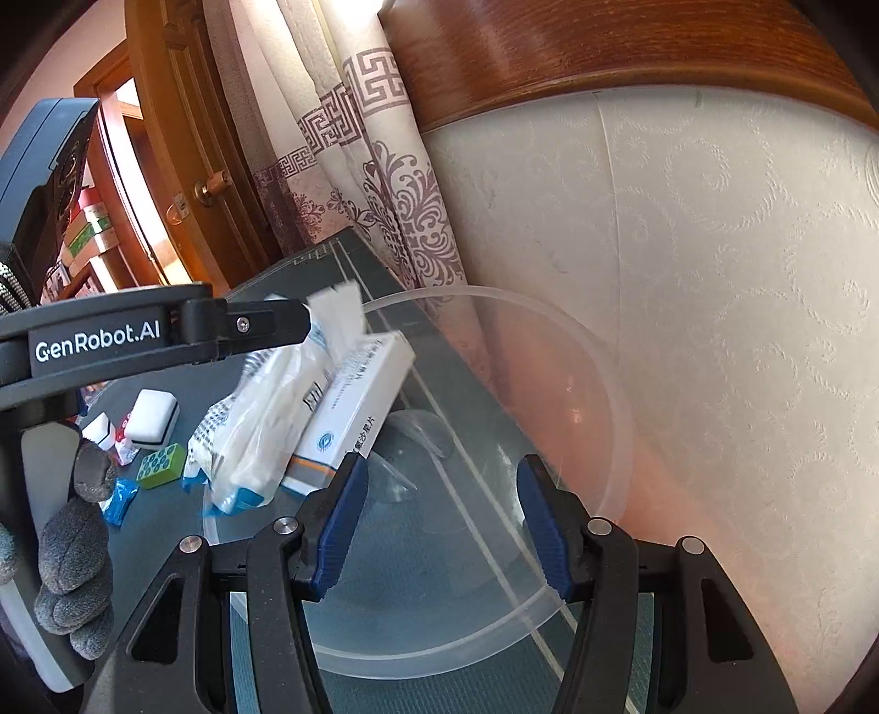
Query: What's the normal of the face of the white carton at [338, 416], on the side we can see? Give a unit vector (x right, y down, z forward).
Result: [-0.30, -0.68, -0.67]
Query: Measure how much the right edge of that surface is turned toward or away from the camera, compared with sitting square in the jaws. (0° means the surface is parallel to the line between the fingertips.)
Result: 18 degrees toward
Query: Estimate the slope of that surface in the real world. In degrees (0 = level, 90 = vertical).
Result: 4 degrees
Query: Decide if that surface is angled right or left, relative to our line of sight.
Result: Left
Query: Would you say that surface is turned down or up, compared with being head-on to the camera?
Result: Up
